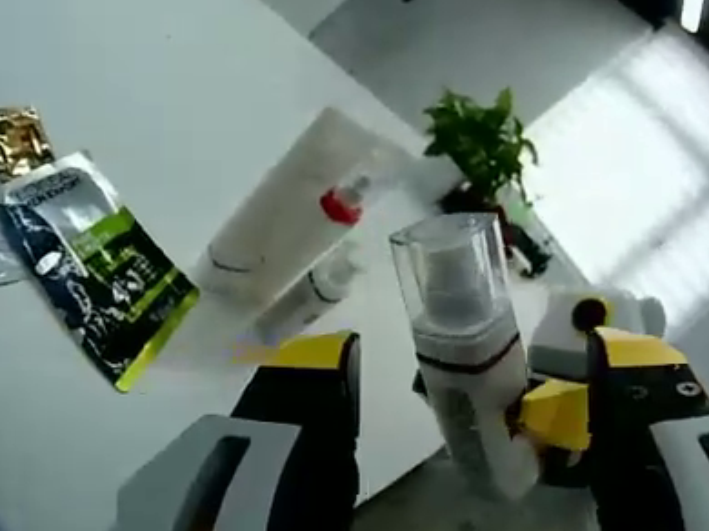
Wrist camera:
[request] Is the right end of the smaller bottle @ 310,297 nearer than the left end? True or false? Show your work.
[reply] Ends: right 361,251; left 260,342
Axis, left to right (right, down, forward): (0.68, -0.61, -0.41)
Result: true
